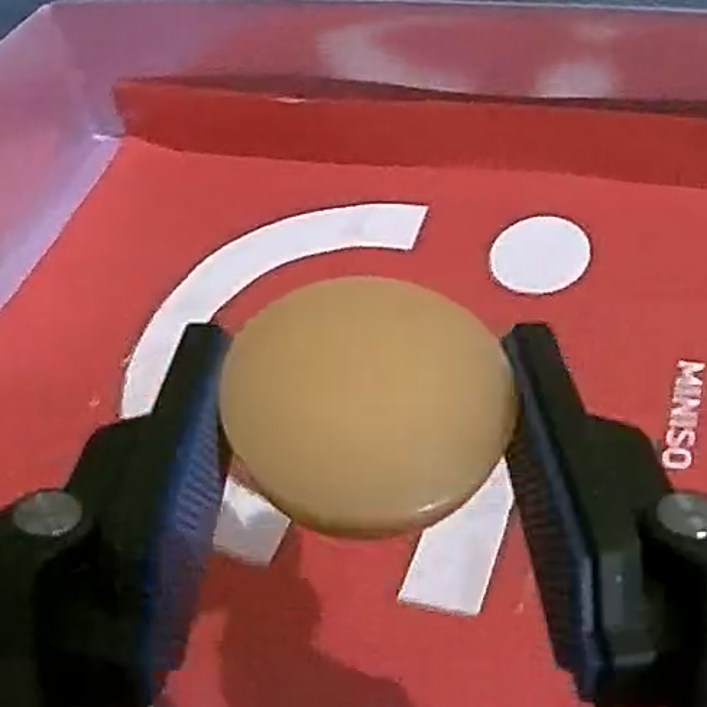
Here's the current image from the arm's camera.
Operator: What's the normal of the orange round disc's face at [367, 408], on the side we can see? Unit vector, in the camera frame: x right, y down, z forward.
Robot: x=0.03, y=-0.52, z=-0.86
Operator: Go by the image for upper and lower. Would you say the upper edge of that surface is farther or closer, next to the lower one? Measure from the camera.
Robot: farther
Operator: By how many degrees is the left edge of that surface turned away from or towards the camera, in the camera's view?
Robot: 3 deg towards the camera
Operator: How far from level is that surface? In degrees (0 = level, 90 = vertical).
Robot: 13 deg
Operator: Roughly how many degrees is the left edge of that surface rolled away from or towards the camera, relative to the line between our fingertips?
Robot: 2 deg towards the camera
